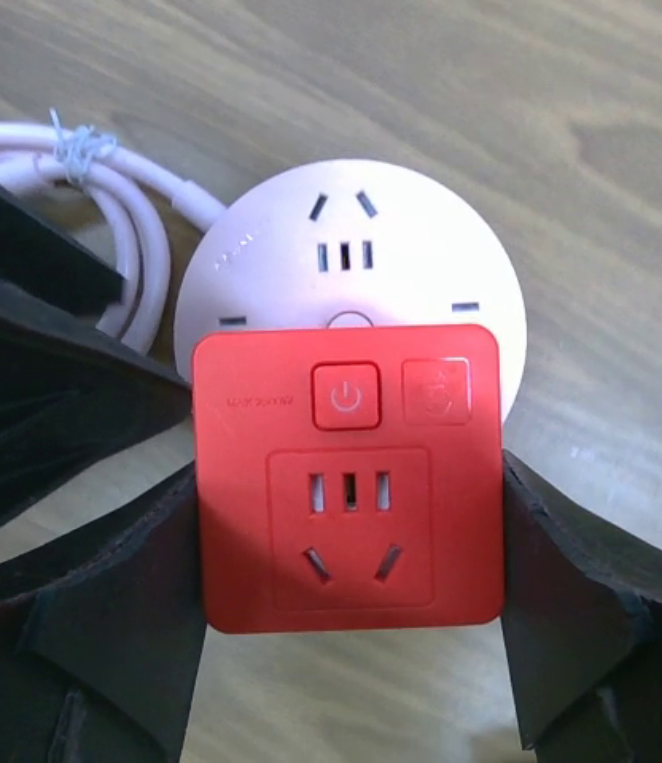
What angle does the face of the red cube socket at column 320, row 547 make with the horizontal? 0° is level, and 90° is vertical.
2 degrees
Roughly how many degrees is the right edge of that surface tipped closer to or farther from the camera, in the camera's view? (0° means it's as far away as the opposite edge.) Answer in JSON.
{"direction": "closer", "degrees": 7}
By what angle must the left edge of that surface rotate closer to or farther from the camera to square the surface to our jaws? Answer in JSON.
{"turn": "closer", "degrees": 1}
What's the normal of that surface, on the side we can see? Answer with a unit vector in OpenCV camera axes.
[-0.10, 0.01, -1.00]
